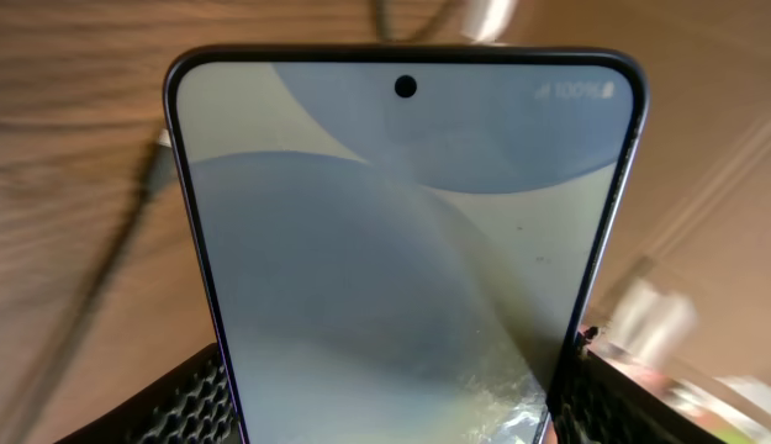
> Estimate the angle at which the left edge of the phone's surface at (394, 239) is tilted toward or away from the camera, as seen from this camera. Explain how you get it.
Normal (right, down, forward): [0.01, 0.43, -0.90]
Result: toward the camera by 2 degrees
